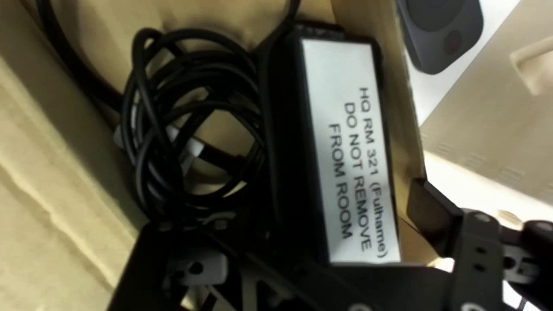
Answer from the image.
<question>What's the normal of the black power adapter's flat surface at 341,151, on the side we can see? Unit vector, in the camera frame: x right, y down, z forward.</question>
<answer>(0.49, -0.05, -0.87)</answer>
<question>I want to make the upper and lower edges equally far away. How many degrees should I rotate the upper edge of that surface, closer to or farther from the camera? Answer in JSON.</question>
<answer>{"turn": "closer", "degrees": 4}</answer>
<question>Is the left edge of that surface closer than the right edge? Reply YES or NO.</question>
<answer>YES</answer>
